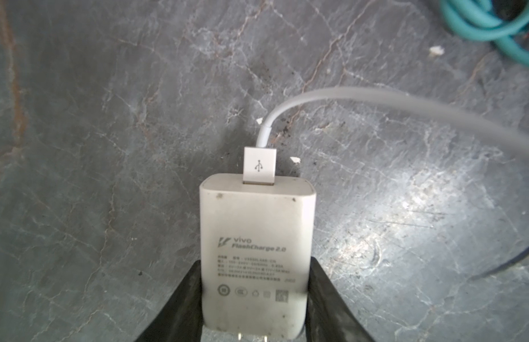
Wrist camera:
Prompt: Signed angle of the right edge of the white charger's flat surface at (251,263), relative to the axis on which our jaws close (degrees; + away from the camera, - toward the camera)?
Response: -4

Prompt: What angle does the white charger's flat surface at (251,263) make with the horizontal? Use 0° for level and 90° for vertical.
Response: 2°

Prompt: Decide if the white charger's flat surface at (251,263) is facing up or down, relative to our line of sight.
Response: down

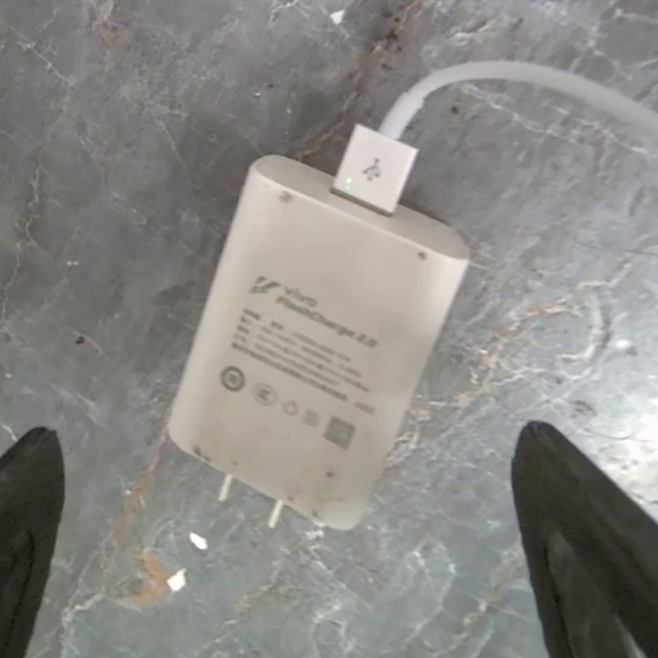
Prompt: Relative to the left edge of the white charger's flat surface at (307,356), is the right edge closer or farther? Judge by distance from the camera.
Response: closer

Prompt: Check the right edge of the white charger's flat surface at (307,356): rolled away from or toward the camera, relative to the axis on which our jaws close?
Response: toward

